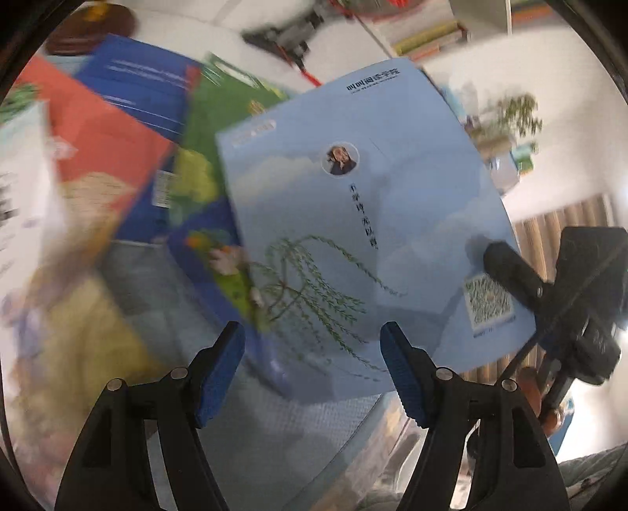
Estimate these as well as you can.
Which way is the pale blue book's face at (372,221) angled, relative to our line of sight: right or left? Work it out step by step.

Normal (right, down, forward): x=-0.41, y=0.06, z=-0.91
Result: Left

